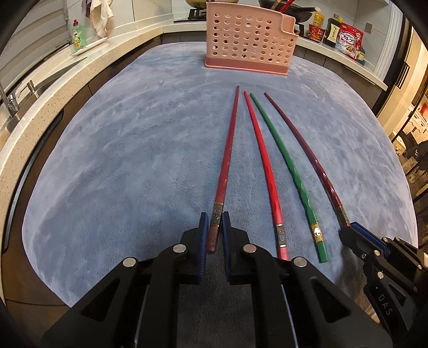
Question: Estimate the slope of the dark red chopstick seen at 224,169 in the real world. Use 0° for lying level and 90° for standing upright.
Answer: 0 deg.

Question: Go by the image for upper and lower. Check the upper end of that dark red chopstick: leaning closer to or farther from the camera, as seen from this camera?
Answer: Farther from the camera.

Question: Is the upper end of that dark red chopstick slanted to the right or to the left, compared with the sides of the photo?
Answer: To the right.

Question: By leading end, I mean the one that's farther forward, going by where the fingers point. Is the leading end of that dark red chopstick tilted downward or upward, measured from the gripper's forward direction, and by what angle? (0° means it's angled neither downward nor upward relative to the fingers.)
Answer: Upward by 43 deg.

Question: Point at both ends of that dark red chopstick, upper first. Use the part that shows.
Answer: 238,85 and 209,252

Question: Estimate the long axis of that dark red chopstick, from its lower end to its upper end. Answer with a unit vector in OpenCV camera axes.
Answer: (0.18, -0.83, 0.52)

